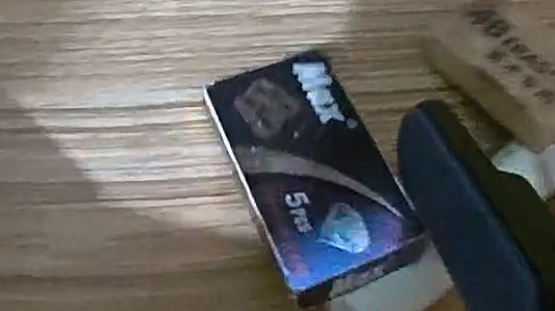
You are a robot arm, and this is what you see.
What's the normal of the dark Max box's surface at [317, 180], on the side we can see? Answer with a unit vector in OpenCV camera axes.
(0.07, -0.43, -0.90)
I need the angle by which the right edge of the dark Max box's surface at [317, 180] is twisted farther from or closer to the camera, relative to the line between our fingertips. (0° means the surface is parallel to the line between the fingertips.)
Closer to the camera by 5°.
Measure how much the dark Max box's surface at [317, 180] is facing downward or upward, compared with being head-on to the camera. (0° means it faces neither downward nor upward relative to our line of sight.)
Upward by 24°.
